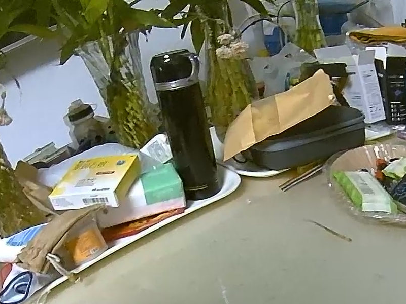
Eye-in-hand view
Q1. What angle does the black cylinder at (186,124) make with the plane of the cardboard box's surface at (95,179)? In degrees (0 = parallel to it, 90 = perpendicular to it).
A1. 79 degrees

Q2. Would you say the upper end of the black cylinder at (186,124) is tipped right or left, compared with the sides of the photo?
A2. left

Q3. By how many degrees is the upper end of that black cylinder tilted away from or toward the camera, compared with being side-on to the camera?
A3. toward the camera by 16 degrees

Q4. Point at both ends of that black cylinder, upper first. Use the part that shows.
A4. (167,52) and (204,198)

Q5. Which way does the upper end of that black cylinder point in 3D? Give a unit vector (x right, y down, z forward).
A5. (-0.20, -0.92, -0.34)

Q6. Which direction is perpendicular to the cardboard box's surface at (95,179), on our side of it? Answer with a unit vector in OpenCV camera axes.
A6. (-0.12, -0.86, -0.49)

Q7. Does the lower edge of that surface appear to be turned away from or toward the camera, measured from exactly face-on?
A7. toward the camera

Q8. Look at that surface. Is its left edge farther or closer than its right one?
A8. farther

